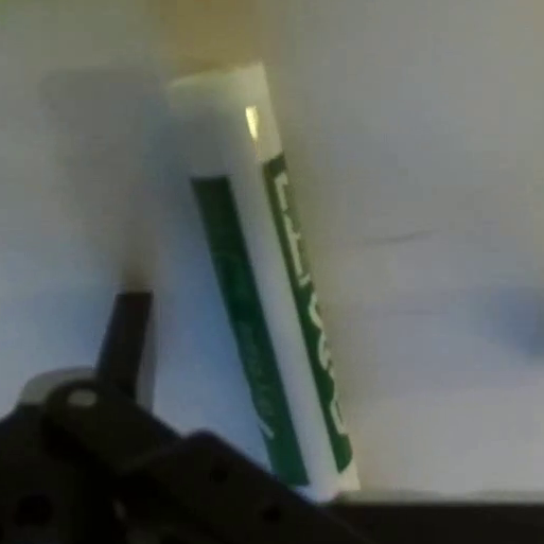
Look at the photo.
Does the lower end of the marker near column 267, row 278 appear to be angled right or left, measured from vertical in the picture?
right

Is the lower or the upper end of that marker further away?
the lower end

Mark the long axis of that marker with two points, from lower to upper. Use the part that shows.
column 322, row 501 and column 214, row 68

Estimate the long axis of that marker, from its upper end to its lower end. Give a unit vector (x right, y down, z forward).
(0.23, 0.93, 0.29)

